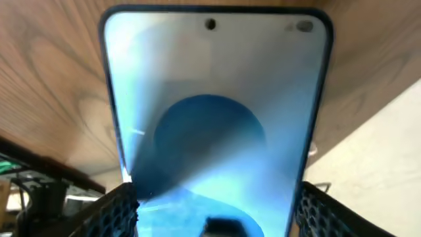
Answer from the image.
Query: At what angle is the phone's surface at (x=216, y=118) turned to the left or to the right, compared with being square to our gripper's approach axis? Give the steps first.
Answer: Normal (right, down, forward): x=-0.03, y=0.38, z=-0.93
Fingers: x=0.01, y=-0.44, z=0.90
Result: 1 degree left
